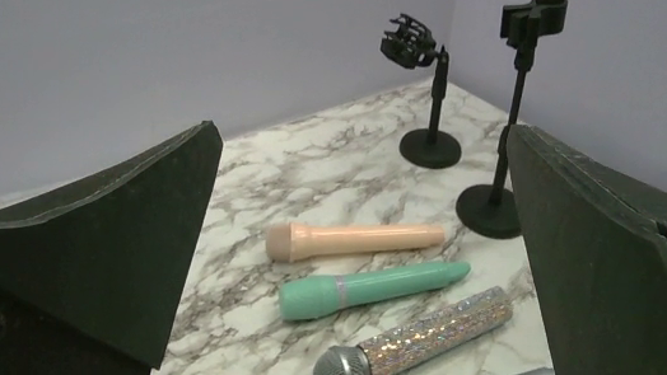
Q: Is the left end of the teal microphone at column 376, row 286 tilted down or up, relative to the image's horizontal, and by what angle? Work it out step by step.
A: Ends: left column 279, row 303; right column 470, row 269
Result: 10 degrees down
